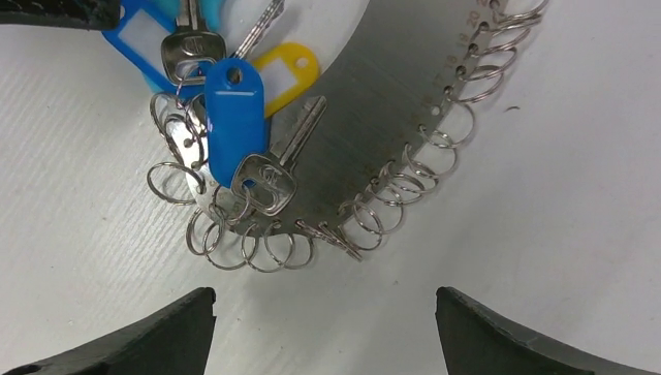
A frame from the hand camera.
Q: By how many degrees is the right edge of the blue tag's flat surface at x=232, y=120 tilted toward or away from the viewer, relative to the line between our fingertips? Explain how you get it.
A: Normal (right, down, forward): x=0.31, y=0.22, z=-0.93
Line between the fingertips: x=1.00, y=0.00, z=0.01
Result: away from the viewer by 17°
